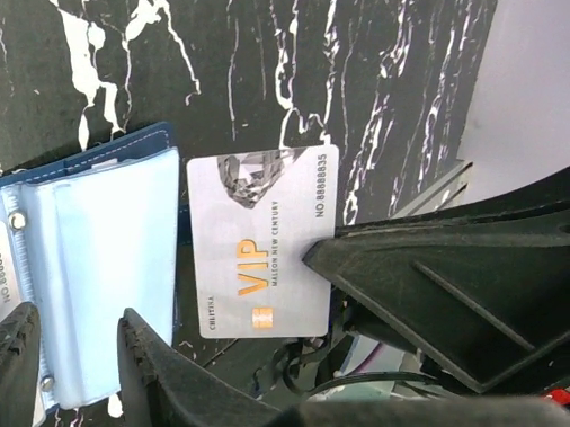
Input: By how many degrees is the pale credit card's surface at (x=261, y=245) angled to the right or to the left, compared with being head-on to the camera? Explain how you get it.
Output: Normal (right, down, forward): (0.15, 0.39, -0.91)
Result: To the right by 7 degrees
